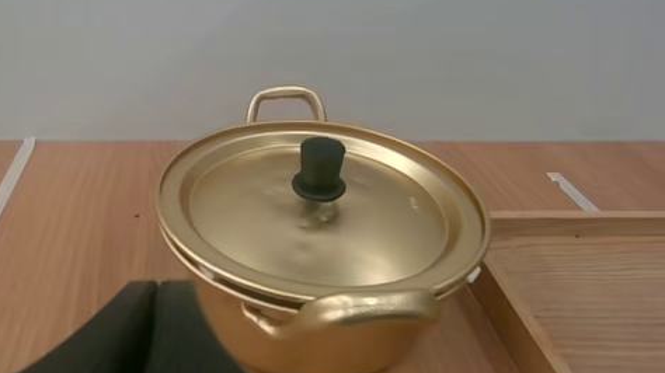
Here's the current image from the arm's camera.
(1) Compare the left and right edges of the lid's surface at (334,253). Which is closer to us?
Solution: the left edge
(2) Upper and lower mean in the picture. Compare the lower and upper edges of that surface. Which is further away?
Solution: the upper edge
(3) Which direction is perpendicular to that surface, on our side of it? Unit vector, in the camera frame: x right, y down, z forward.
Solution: x=0.13, y=-0.86, z=-0.50
